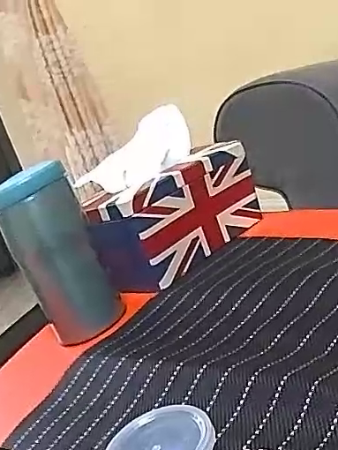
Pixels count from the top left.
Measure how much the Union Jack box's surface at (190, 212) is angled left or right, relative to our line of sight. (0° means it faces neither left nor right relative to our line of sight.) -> 45° right
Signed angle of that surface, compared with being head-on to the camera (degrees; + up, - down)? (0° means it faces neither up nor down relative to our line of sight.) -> 3
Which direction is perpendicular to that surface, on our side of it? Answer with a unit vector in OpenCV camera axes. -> [0.68, -0.03, -0.73]
